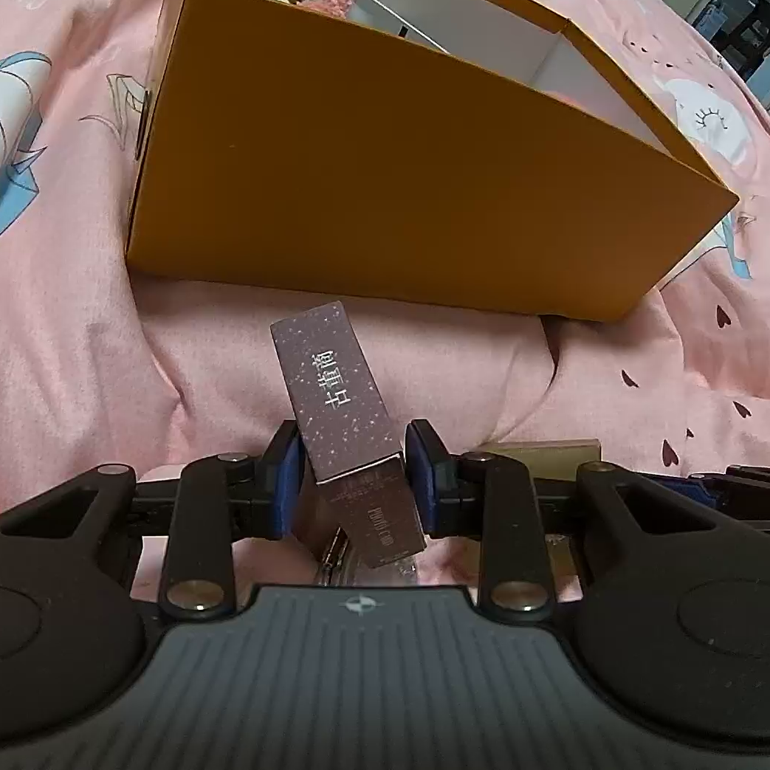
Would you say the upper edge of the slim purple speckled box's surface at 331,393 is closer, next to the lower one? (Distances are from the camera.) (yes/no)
No.
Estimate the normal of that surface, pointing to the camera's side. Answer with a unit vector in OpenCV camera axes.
[-0.09, -0.58, -0.81]
